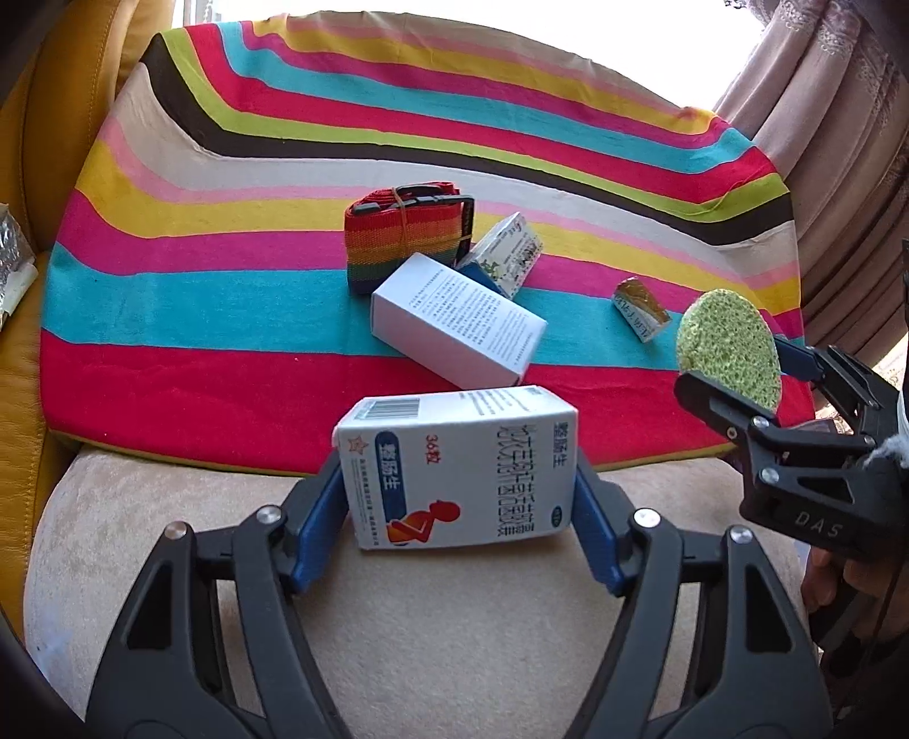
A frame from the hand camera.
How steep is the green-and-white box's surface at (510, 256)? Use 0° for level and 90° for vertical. 30°
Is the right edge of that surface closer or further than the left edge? further
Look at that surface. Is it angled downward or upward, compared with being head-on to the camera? up
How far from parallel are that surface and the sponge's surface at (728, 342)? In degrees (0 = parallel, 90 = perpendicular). 36°
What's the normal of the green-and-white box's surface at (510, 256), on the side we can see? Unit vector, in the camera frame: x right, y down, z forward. x=0.61, y=-0.17, z=-0.78
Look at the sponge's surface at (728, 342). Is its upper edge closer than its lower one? no
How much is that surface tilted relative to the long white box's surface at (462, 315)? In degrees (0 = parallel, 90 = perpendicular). 17°
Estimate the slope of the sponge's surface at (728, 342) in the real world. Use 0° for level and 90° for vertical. 17°
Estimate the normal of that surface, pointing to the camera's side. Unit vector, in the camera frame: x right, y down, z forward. x=0.03, y=-0.29, z=-0.96
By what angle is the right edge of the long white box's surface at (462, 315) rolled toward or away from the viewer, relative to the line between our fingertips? 11° away
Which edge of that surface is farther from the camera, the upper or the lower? upper
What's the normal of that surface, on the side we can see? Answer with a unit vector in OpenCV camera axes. x=0.20, y=-0.50, z=-0.84
